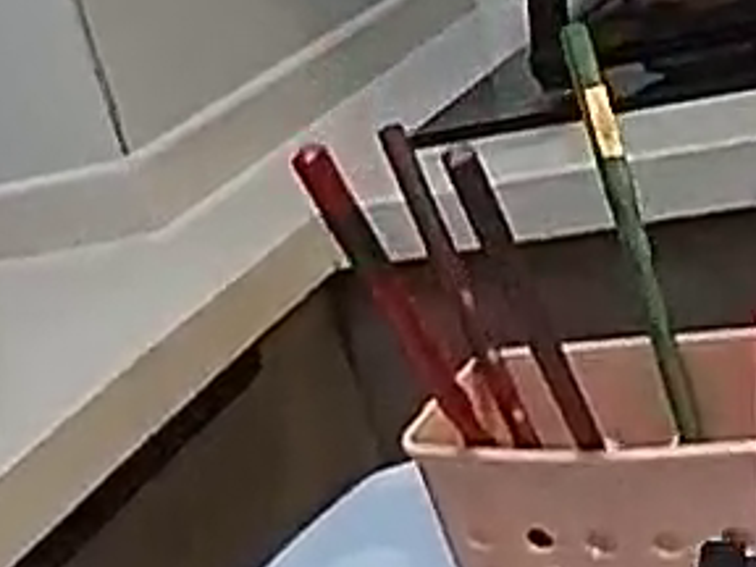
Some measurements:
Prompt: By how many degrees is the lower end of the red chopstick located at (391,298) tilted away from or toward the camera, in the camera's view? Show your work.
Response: Ends: lower (481,448); upper (304,146)
Axis, upper to lower (right, down, forward): [0.42, 0.70, 0.57]
Result: 36 degrees away from the camera

